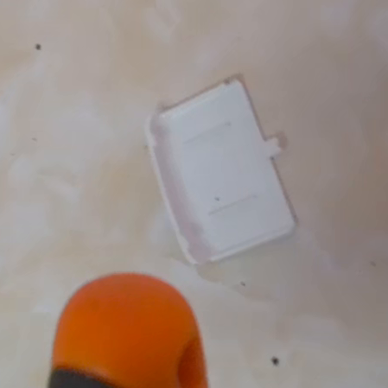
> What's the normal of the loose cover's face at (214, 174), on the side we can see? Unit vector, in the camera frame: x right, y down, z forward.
x=-0.38, y=0.00, z=-0.92
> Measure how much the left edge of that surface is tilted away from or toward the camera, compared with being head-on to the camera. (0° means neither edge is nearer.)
20 degrees away from the camera.
